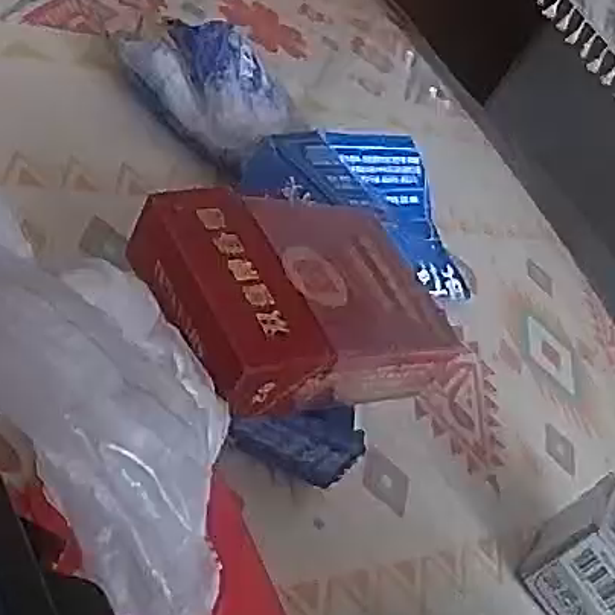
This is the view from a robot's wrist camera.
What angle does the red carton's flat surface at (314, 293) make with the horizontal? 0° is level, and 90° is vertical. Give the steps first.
Normal (right, down, forward): [0.58, -0.63, -0.52]
Up: [0.56, -0.63, -0.54]
Result: 2 degrees

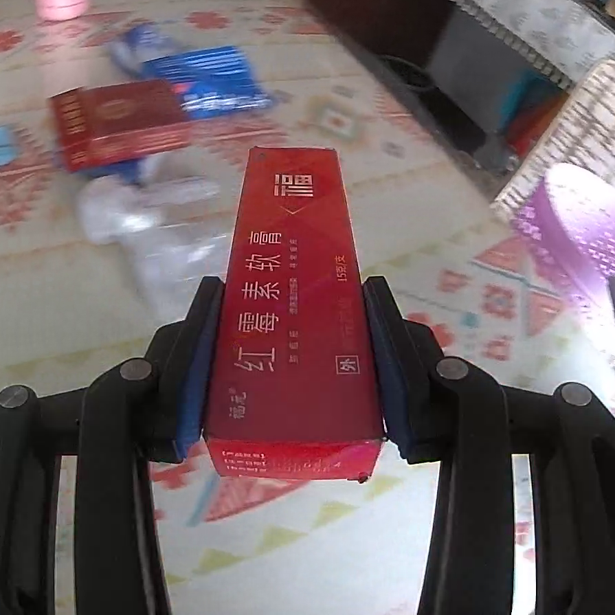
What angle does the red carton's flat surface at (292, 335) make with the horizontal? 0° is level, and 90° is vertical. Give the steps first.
Normal (right, down, forward): [0.04, -0.64, -0.77]
Up: [0.26, -0.45, -0.85]
Result: 17 degrees

